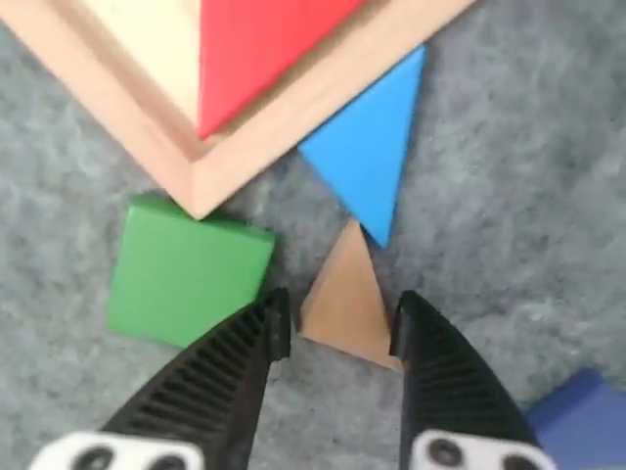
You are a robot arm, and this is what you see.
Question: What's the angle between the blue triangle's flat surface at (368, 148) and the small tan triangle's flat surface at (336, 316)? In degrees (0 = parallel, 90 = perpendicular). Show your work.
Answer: Normal (right, down, forward): x=0.02, y=0.39, z=-0.92
Other normal: x=0.07, y=0.30, z=-0.95
Result: 7 deg

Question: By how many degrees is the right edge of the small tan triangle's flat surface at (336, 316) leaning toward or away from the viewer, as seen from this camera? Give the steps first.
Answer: Normal (right, down, forward): x=0.07, y=0.30, z=-0.95
Result: Away from the viewer by 8 deg

